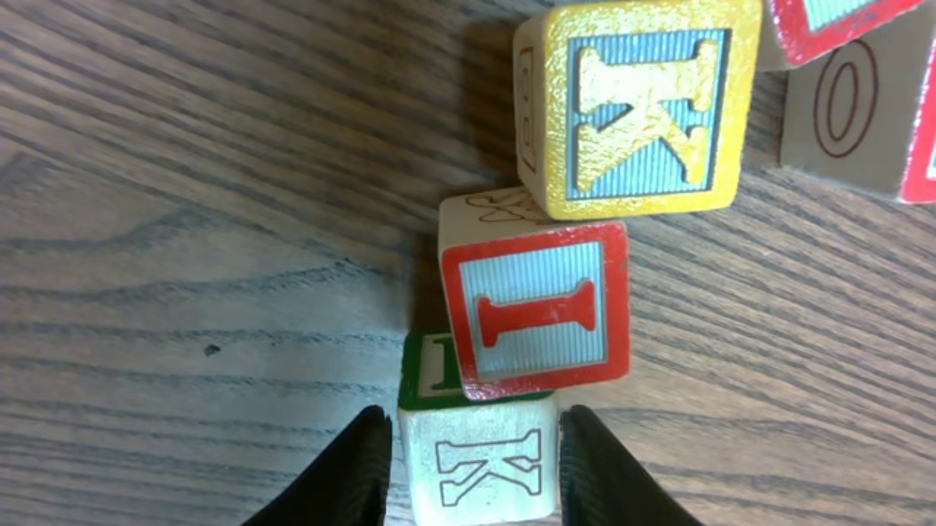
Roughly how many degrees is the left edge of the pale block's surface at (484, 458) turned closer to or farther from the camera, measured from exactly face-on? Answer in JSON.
{"direction": "closer", "degrees": 7}
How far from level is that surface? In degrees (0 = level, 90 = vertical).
9 degrees.
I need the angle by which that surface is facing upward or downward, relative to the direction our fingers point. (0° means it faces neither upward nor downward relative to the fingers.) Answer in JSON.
{"direction": "up", "degrees": 13}
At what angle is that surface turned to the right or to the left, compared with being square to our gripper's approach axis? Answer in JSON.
{"direction": "right", "degrees": 4}
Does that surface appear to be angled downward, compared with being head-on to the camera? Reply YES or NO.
YES
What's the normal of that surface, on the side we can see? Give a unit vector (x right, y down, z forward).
[0.07, 0.23, -0.97]
